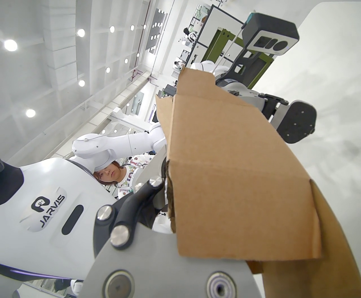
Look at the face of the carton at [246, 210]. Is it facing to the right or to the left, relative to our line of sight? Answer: To the right
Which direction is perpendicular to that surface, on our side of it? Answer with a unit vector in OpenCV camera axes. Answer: [0.08, -0.32, -0.94]
